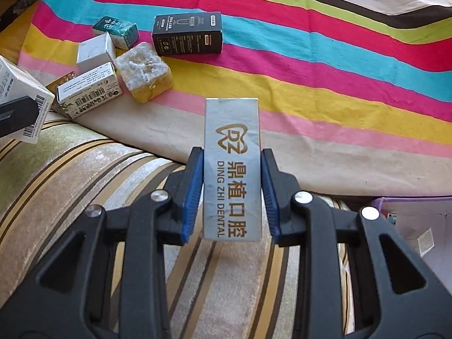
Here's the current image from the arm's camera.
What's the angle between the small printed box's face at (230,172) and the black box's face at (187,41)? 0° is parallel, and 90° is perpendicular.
77°

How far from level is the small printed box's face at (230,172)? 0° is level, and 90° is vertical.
13°

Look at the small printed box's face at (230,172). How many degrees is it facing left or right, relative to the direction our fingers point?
0°

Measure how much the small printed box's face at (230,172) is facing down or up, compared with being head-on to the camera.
1° up

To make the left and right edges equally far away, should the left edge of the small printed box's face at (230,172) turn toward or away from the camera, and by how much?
0°

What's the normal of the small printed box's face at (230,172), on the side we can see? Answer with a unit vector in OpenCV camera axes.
(-0.03, -0.04, -1.00)

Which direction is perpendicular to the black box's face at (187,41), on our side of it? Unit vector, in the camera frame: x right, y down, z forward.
(0.08, 0.96, -0.26)

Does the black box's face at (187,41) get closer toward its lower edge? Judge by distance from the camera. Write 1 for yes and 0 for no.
0

